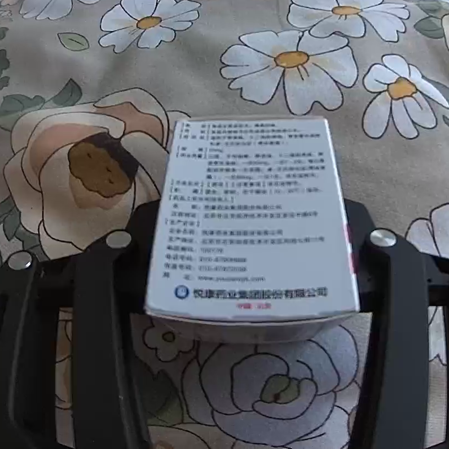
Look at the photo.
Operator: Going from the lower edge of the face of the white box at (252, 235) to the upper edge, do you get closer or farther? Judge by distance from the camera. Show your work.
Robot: Normal (right, down, forward): [-0.10, -0.46, -0.88]
Result: Farther
